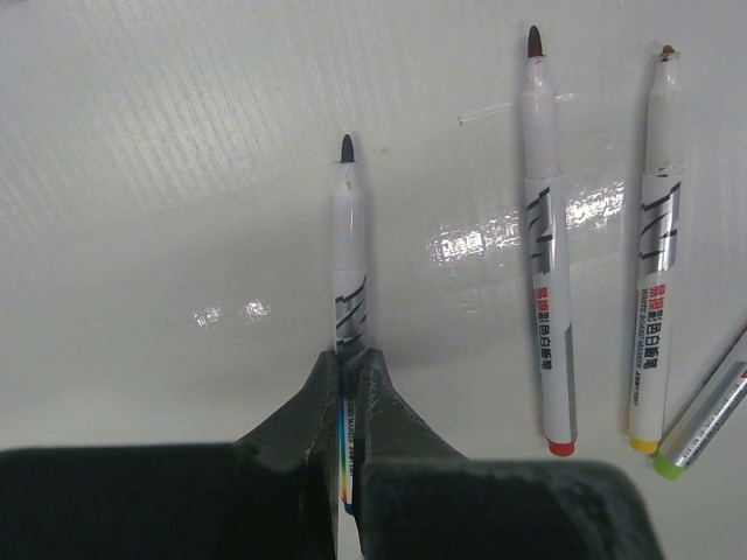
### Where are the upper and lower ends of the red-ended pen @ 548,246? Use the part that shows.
531,27 and 561,456

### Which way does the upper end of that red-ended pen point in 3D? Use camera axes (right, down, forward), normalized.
x=-0.22, y=-0.89, z=-0.39

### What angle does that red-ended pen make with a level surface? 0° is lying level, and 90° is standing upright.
1 degree

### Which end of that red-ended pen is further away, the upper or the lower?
Lower

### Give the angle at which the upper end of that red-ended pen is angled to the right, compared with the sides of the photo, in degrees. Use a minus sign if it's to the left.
-4

